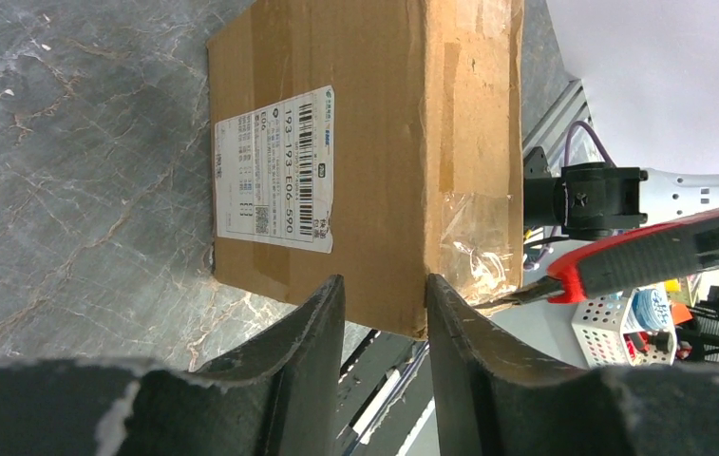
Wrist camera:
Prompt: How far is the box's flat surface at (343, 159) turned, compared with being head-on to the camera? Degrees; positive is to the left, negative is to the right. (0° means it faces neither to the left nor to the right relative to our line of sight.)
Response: 51

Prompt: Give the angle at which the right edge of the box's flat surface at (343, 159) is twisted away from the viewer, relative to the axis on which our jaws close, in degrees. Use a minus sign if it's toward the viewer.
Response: -45

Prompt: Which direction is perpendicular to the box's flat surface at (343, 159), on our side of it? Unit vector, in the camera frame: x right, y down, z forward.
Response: [-0.76, 0.04, -0.65]

